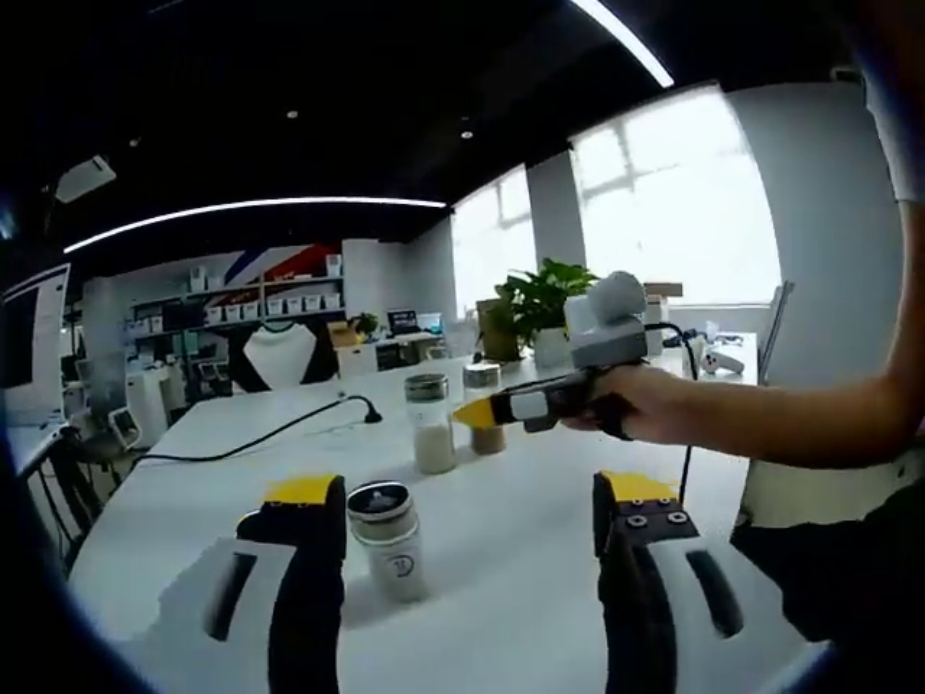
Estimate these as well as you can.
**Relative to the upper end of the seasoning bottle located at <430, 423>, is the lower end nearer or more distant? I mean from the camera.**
More distant

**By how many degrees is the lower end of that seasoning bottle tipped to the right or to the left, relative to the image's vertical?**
7 deg right

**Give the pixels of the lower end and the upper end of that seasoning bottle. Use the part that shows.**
<436, 472> and <424, 373>

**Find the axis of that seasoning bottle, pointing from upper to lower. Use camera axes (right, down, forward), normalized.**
[0.08, 0.99, 0.10]

